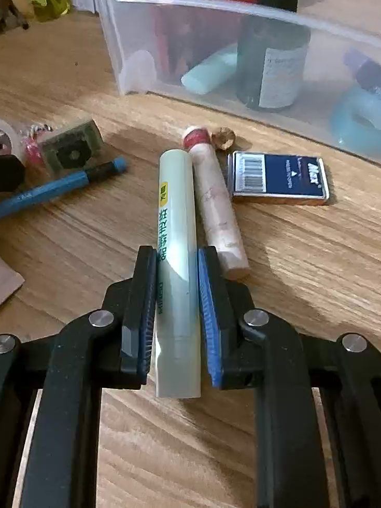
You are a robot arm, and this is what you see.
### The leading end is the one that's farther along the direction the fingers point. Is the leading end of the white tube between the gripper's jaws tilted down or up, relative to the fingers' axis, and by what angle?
Up by 38°

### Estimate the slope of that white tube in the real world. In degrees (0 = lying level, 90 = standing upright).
1°

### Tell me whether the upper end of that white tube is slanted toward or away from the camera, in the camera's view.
Away

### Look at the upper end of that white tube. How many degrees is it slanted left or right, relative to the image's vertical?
0°

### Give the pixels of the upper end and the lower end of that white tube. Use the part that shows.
(x=177, y=149) and (x=176, y=398)

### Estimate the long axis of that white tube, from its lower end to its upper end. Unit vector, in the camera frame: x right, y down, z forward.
(-0.02, -0.92, 0.40)

